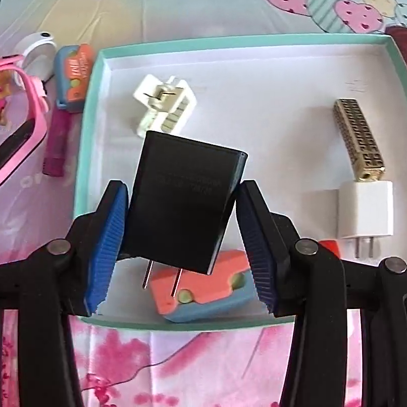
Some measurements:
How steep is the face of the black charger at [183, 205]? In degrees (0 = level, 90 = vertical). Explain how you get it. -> Normal (right, down, forward): (-0.07, 0.05, -1.00)
Up: (-0.03, -0.21, -0.98)
Result: 15 degrees
